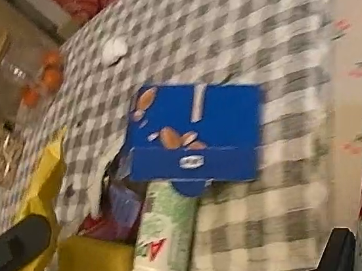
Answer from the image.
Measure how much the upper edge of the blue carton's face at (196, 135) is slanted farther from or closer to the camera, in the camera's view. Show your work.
Normal (right, down, forward): [-0.26, -0.43, -0.87]
Result: Farther by 26 deg.
